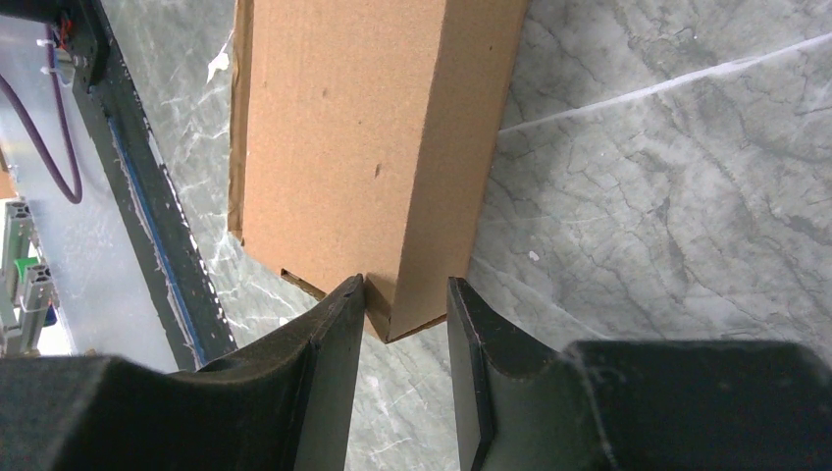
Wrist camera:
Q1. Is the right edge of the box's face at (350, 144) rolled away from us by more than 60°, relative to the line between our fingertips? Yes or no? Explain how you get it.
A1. Normal (right, down, forward): [-0.61, 0.16, -0.77]
Line between the fingertips: [1.00, 0.00, -0.02]
Result: No

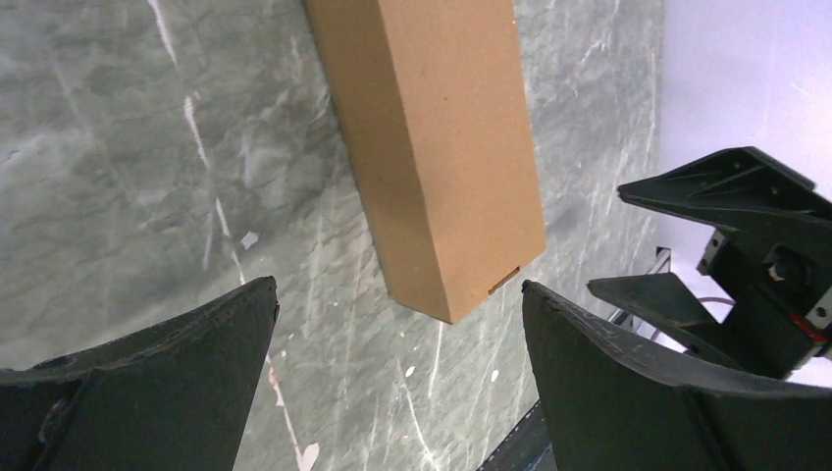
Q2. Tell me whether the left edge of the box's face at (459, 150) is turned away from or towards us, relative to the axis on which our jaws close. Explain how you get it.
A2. Normal (right, down, forward): [0.68, 0.14, -0.72]
Line between the fingertips: [1.00, 0.01, 0.00]
Result: Towards us

